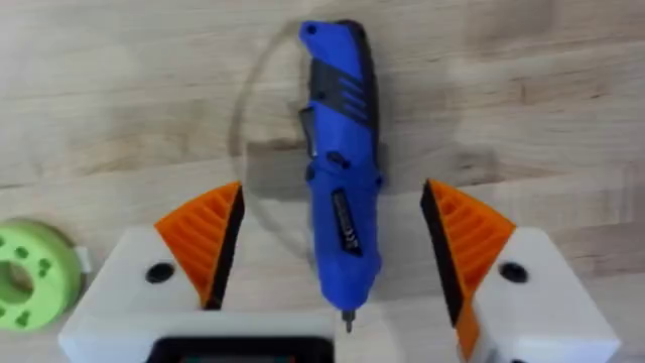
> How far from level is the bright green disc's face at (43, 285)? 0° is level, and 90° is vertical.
0°.
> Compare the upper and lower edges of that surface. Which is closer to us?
Upper.
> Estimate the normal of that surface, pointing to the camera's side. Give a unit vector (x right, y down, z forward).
[-0.02, 0.23, -0.97]
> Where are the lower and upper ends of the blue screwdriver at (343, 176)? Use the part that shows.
(346, 332) and (340, 19)
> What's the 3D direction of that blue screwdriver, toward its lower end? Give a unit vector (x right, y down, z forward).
[0.02, 0.99, 0.14]
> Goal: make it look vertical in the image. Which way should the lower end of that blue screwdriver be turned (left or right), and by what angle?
Turn it 1° left.
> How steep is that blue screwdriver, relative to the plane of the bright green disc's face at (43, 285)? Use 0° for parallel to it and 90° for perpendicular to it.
5°.
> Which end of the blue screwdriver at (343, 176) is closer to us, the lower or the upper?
Upper.
